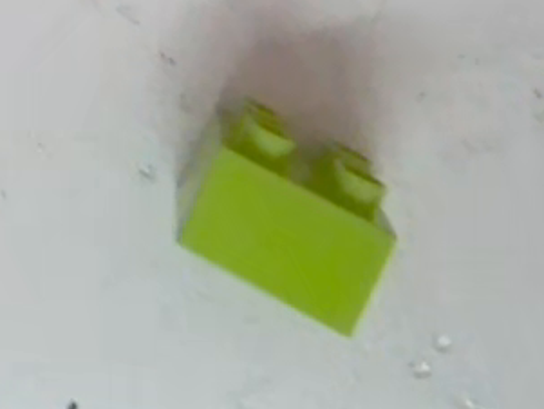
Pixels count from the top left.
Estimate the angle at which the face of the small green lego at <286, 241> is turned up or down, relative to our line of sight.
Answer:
down by 15 deg
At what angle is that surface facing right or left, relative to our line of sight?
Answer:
right by 3 deg
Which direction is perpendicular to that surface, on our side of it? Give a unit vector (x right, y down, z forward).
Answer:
(0.04, 0.23, -0.97)
